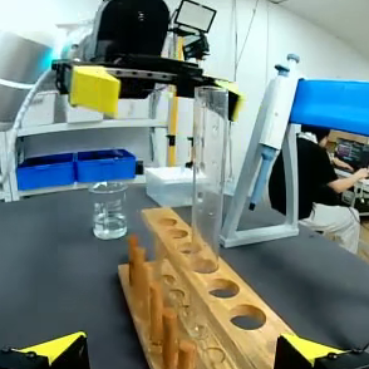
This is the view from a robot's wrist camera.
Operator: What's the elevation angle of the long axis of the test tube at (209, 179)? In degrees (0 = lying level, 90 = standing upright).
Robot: 85 deg
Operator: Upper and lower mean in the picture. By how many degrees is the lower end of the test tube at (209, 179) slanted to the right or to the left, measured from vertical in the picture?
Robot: left by 2 deg
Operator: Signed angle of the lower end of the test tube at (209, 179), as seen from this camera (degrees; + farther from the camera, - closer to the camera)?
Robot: 19
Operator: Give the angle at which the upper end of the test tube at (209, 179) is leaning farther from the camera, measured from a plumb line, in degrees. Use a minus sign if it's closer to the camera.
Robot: -5
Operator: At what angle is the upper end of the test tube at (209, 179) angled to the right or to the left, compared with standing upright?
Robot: left by 2 deg
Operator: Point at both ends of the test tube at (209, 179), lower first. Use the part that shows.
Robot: (205, 273) and (210, 86)
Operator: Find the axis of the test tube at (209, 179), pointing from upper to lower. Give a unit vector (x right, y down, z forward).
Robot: x=0.01, y=0.95, z=0.31
